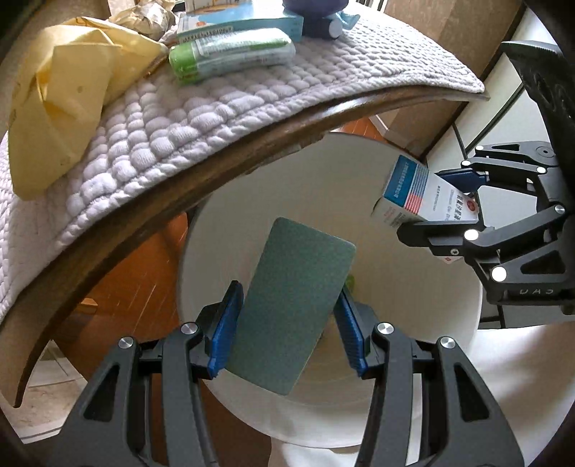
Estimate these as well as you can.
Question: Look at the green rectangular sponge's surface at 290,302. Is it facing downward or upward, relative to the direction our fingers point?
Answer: upward

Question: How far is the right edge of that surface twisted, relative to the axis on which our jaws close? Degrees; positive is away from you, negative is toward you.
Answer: -6

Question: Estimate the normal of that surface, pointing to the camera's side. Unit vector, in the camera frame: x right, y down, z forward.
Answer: x=-0.08, y=-0.13, z=-0.99

